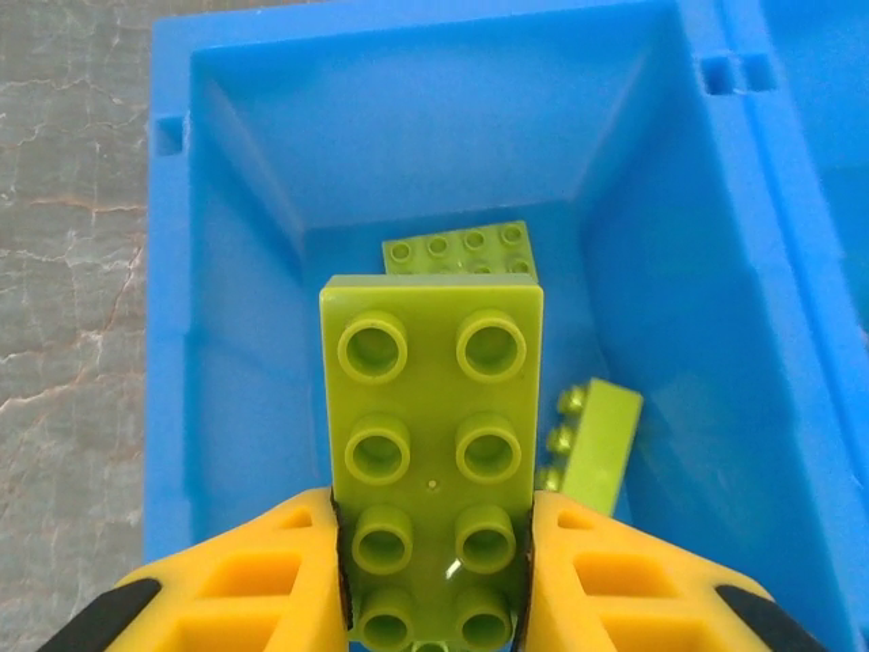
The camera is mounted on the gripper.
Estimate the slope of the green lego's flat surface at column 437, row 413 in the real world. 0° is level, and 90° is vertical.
27 degrees
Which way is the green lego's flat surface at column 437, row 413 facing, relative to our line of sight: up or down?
down
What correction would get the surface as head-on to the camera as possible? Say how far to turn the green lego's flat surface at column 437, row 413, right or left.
turn it 1 degree left
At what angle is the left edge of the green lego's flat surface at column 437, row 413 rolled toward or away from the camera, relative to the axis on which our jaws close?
1 degree toward
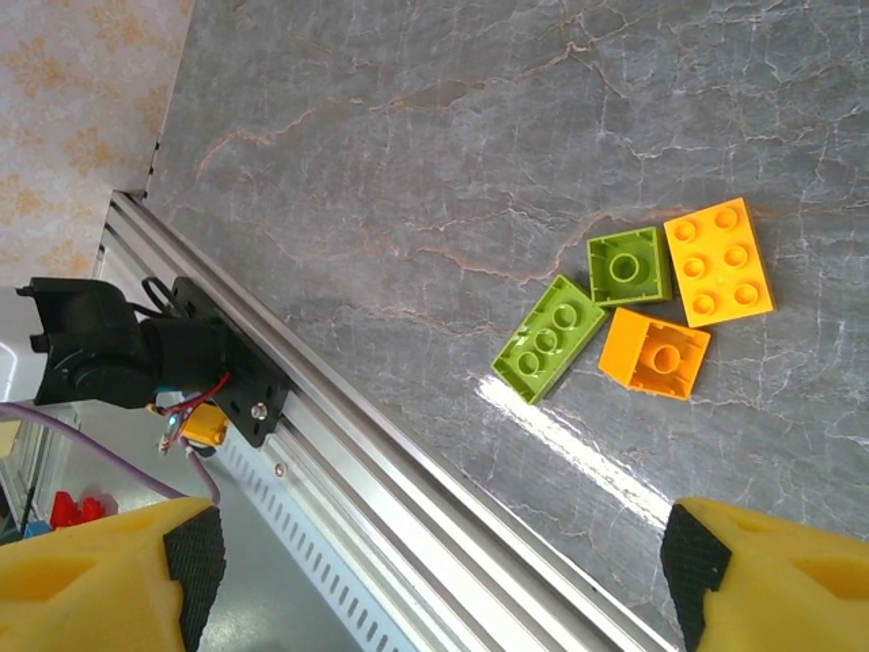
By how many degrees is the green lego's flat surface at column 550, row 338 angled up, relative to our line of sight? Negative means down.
-1
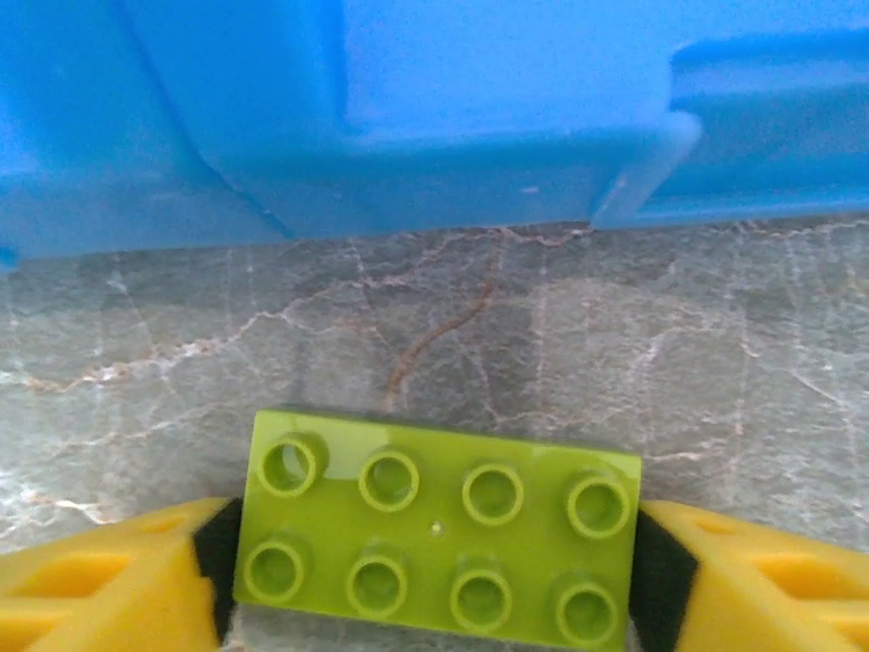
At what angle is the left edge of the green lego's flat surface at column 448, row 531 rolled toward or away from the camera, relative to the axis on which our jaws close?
1 degree away
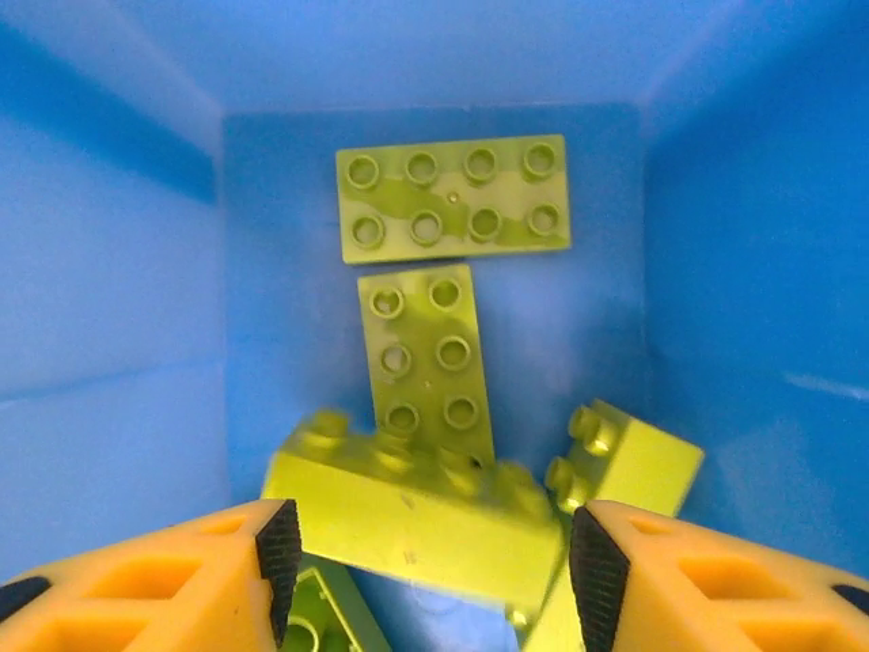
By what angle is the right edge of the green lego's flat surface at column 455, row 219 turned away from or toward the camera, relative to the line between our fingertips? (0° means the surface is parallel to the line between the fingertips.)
1 degree away
